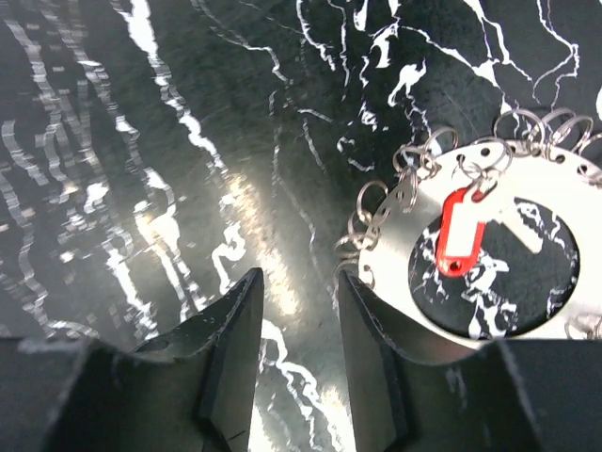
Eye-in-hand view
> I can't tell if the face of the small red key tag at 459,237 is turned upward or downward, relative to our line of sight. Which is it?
down
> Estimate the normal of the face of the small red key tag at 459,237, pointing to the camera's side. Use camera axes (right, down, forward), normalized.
[-0.17, 0.31, -0.94]
